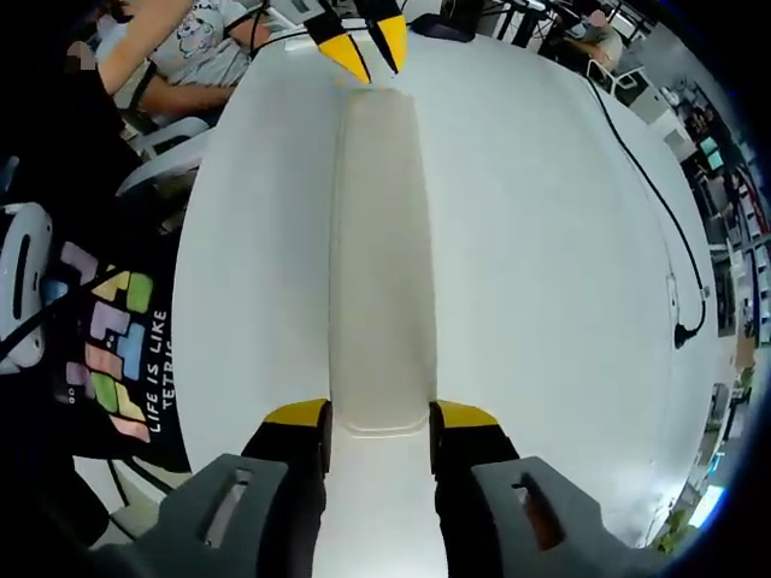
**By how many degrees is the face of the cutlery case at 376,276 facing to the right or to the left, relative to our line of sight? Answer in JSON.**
{"direction": "right", "degrees": 1}

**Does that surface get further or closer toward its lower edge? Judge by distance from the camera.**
Closer.

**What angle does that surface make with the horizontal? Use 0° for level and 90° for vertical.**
2 degrees.

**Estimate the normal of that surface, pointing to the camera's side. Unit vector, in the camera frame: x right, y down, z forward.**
(0.05, -0.15, -0.99)

